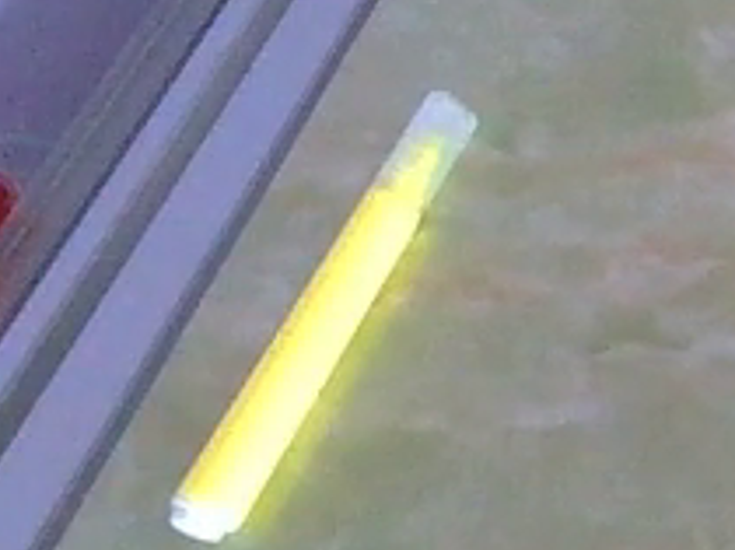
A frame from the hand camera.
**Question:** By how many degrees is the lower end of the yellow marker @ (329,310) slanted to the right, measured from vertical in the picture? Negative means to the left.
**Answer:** -32

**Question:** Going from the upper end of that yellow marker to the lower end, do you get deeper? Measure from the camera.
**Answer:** no

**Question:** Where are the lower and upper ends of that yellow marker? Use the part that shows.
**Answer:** (191,535) and (459,102)

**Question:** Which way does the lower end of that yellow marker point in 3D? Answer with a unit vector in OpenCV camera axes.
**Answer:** x=-0.46, y=0.81, z=-0.36

